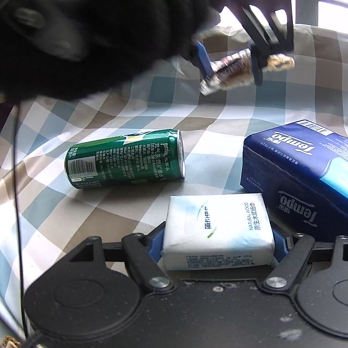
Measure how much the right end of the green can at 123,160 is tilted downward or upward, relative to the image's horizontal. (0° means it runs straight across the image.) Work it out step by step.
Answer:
Ends: right 184,153; left 64,169
Result: 7 deg upward.
